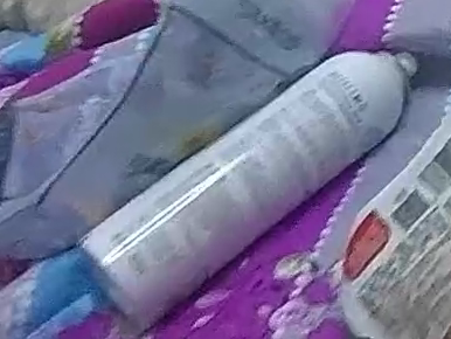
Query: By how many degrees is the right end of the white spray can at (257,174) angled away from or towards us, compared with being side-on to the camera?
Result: 21° away
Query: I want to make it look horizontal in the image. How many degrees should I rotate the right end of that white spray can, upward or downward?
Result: turn it 38° down
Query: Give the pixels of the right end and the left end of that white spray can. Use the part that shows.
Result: (411,57) and (107,295)
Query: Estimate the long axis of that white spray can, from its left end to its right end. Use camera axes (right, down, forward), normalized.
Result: (0.76, -0.57, 0.32)
